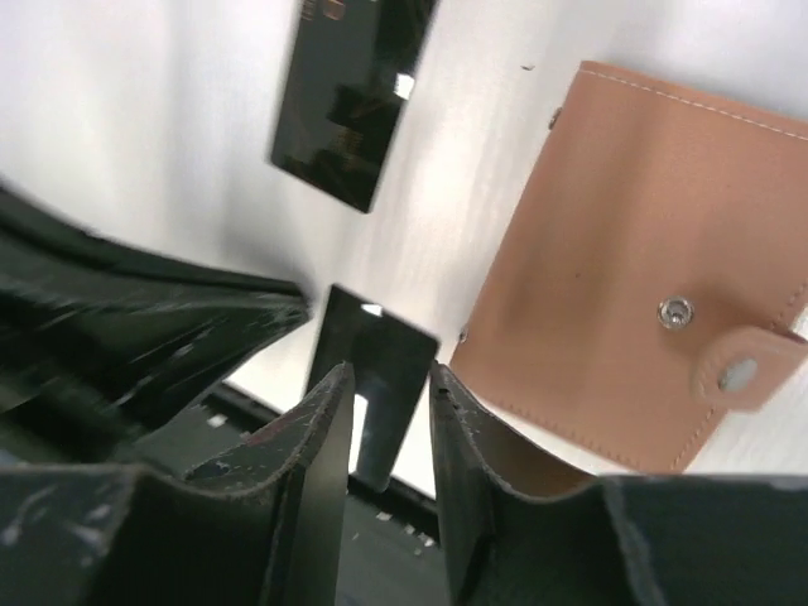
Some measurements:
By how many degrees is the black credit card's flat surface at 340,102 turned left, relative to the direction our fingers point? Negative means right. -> 33
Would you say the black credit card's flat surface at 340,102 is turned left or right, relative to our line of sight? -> left
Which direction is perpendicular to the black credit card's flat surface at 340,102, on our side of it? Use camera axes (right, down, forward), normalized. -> (-0.47, 0.27, -0.84)
